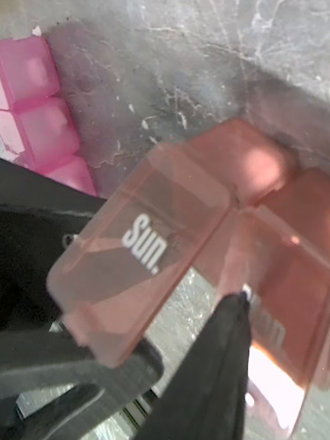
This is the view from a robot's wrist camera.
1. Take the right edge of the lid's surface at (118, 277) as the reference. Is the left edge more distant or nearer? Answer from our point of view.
more distant
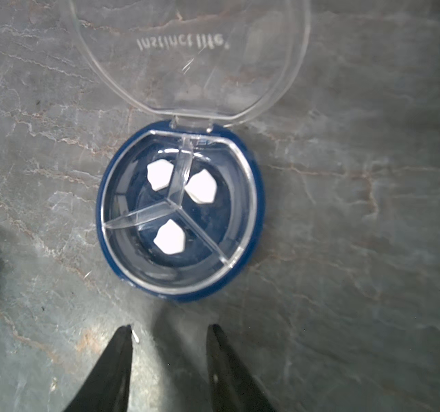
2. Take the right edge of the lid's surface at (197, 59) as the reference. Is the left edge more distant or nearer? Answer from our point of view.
more distant
